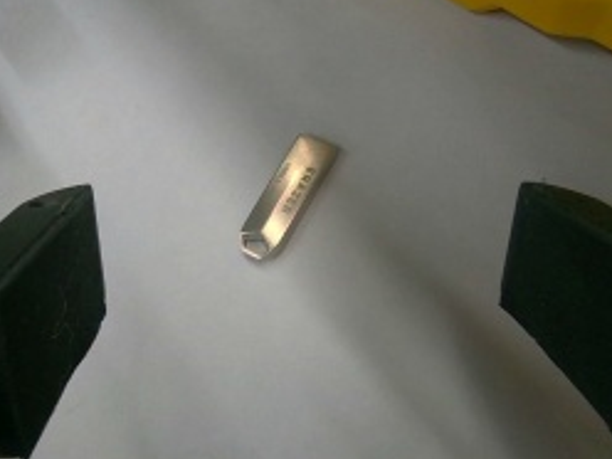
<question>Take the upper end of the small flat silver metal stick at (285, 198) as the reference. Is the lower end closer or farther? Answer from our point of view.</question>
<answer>closer</answer>
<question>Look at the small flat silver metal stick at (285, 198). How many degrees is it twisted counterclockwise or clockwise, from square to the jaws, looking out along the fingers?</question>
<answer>34° clockwise</answer>
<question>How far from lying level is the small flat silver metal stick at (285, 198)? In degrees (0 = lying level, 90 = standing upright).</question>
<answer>0°</answer>
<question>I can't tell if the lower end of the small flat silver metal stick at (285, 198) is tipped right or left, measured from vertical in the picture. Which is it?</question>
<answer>left</answer>
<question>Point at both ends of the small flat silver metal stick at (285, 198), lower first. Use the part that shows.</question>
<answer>(249, 258) and (322, 137)</answer>
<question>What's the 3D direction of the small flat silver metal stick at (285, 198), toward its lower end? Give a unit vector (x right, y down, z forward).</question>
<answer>[-0.50, 0.84, -0.22]</answer>
